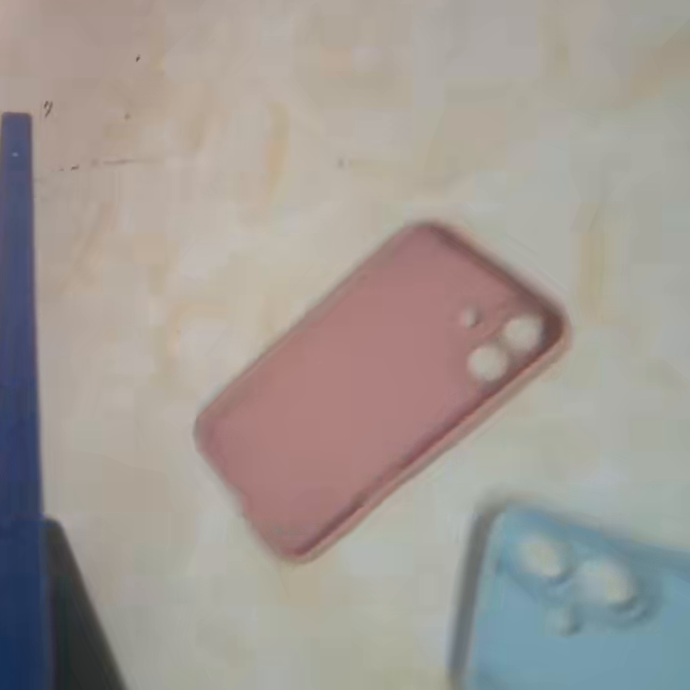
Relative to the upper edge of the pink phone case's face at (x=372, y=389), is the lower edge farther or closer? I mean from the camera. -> closer
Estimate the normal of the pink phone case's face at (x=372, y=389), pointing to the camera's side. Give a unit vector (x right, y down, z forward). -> x=-0.23, y=-0.29, z=-0.93
